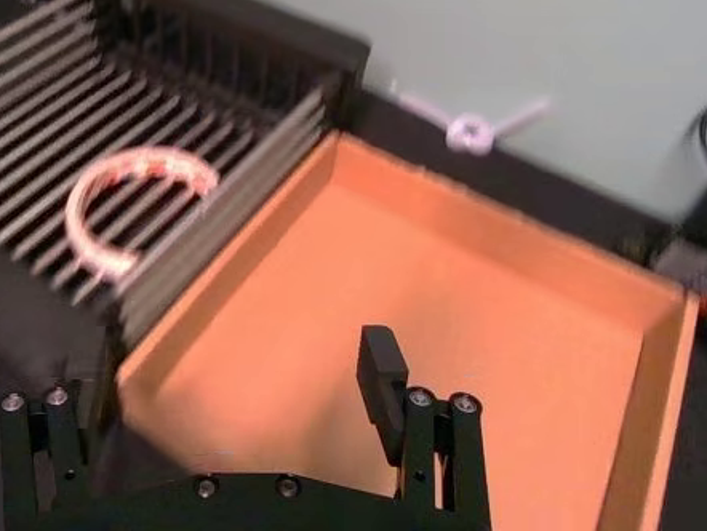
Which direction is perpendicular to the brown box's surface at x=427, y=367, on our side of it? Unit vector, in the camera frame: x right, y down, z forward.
[0.16, -0.60, -0.78]
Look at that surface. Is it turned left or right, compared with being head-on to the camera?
Right
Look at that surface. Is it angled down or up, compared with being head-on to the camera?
Up
